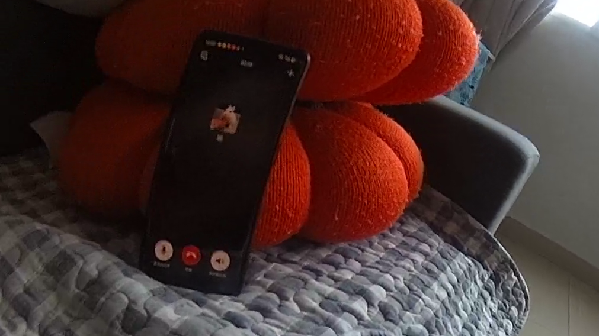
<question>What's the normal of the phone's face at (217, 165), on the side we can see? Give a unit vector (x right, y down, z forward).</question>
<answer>(0.02, 0.07, -1.00)</answer>
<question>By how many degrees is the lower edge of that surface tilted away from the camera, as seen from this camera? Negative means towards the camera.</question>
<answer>3</answer>
